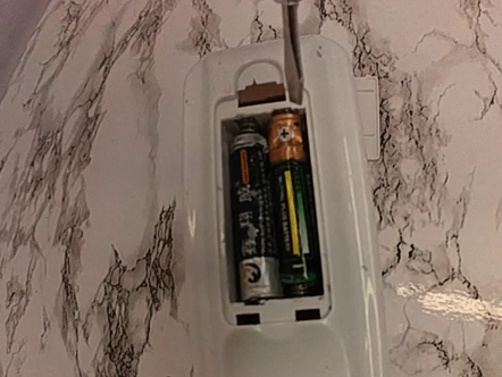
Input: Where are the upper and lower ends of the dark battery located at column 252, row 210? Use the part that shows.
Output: column 246, row 118 and column 260, row 302
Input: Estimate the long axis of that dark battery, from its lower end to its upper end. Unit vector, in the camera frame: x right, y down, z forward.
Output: x=-0.07, y=-0.94, z=0.35
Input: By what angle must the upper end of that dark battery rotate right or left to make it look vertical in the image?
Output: turn it right by 5°
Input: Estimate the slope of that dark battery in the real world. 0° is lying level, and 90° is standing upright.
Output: 1°
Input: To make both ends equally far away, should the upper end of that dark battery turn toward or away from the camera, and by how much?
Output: turn it toward the camera by 18°
